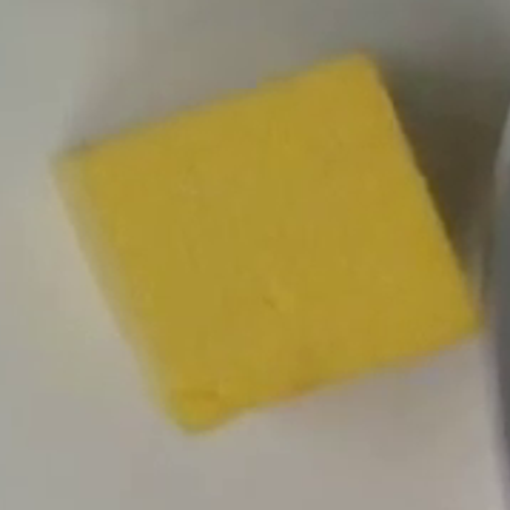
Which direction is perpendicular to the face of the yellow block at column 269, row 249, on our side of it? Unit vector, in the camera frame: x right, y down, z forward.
(0.12, -0.01, -0.99)
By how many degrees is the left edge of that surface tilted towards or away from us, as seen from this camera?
7° towards
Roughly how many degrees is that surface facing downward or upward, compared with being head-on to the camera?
0°
